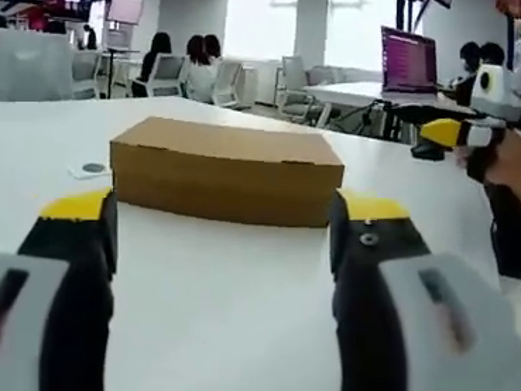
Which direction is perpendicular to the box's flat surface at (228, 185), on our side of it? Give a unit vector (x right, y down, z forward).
[0.01, 0.51, -0.86]

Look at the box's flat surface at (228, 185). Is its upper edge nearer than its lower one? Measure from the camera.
Yes.

